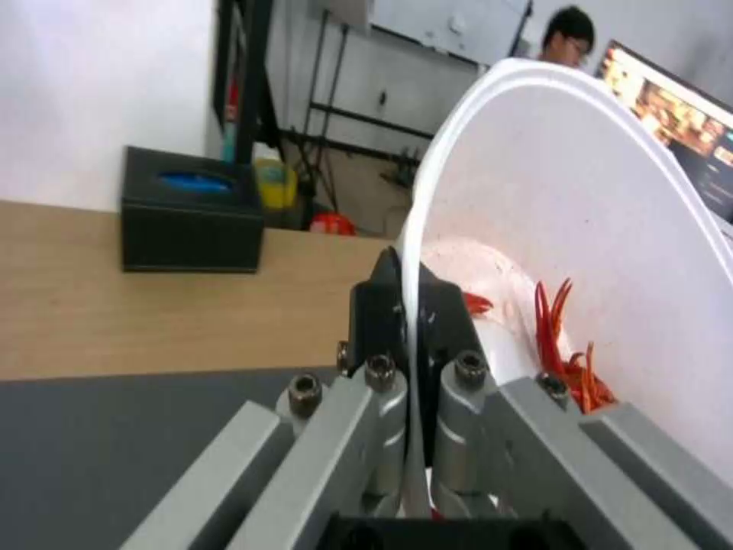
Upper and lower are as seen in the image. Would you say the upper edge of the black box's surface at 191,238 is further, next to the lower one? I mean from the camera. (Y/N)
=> N
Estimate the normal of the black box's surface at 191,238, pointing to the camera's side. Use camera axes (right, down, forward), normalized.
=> (0.37, 0.61, -0.70)
